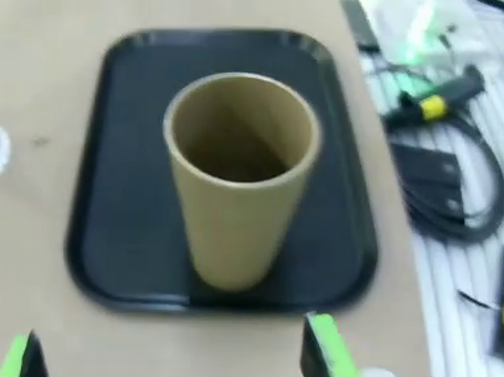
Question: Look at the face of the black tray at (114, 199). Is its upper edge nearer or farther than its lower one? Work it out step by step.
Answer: Normal (right, down, forward): [0.08, -0.56, -0.82]
Result: farther

